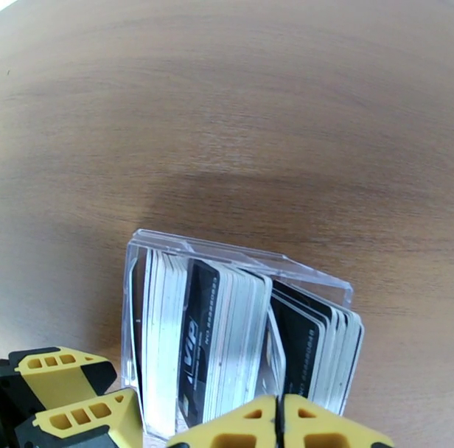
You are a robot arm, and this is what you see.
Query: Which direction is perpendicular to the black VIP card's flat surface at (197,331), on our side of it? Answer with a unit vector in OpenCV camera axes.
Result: (-0.68, -0.15, -0.72)
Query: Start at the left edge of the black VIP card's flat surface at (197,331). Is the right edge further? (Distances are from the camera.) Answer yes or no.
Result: No
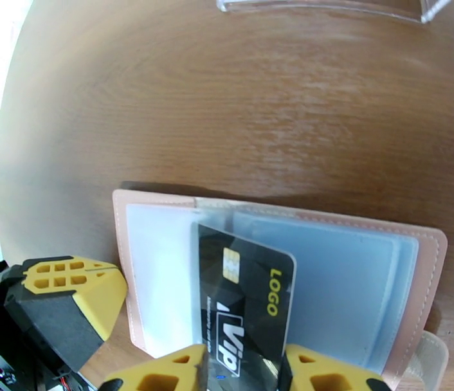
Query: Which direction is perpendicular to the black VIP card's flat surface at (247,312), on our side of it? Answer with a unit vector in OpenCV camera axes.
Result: (-0.68, -0.03, -0.74)
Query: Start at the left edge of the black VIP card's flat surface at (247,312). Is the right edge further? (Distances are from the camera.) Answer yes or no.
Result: No
